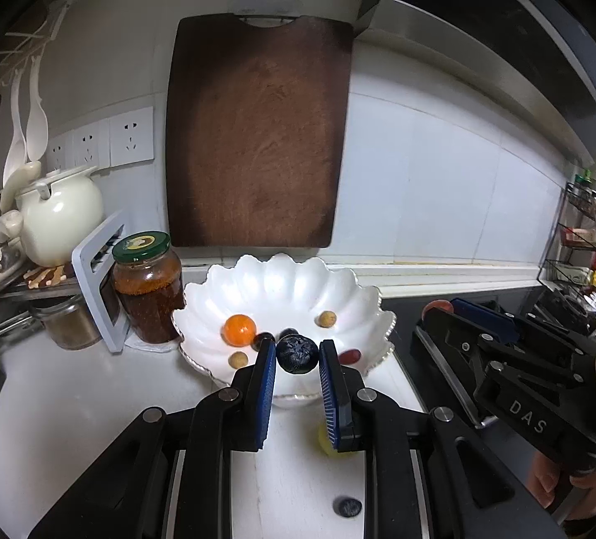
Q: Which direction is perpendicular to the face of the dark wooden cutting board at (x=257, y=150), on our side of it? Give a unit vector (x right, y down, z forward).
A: x=0.14, y=0.47, z=-0.87
